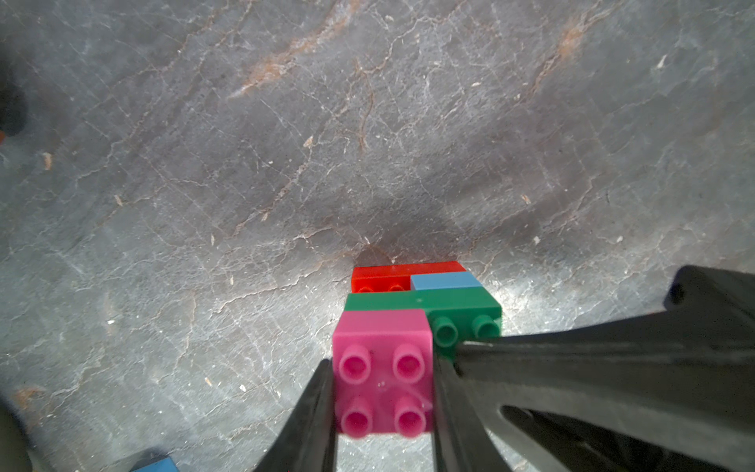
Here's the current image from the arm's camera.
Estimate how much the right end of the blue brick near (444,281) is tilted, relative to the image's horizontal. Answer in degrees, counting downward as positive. -3
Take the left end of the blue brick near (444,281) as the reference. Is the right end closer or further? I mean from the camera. further
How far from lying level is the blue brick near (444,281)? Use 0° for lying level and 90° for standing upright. 3 deg
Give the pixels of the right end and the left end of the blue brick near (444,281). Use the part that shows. (481,278) and (410,283)
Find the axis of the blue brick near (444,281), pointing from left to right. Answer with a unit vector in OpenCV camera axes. [1.00, -0.04, 0.07]
